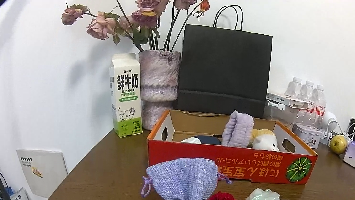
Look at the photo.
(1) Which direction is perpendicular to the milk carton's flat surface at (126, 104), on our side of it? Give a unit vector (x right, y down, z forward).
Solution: x=0.51, y=0.16, z=-0.85
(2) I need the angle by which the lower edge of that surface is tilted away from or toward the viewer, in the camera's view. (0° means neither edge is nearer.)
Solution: away by 9°
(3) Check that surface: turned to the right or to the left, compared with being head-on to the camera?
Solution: right
